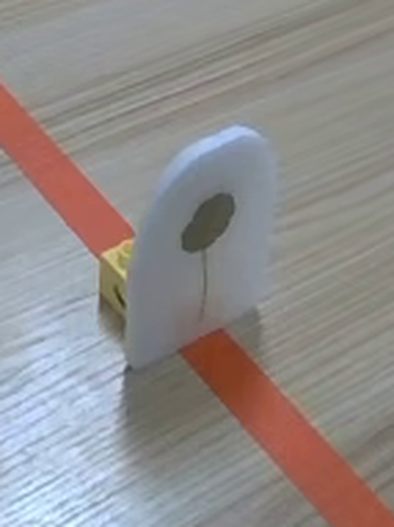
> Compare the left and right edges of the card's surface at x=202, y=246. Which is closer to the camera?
left
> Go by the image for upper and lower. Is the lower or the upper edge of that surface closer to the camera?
upper
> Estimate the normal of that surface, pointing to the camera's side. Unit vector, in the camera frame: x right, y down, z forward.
x=0.57, y=0.55, z=-0.61
